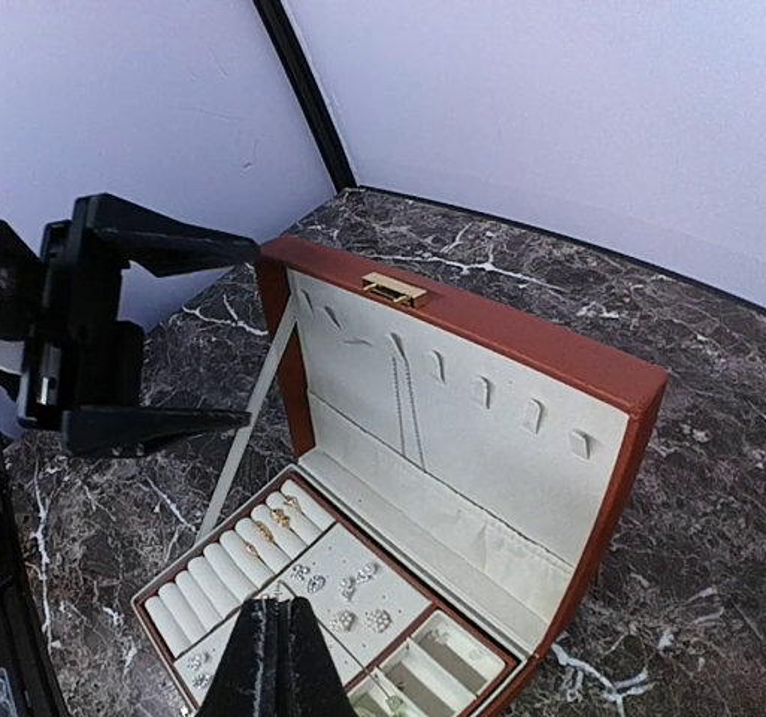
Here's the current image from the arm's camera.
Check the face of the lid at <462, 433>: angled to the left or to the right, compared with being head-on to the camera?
Left
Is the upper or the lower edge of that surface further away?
Lower
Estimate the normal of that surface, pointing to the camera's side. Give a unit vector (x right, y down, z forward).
x=-0.71, y=0.42, z=-0.56
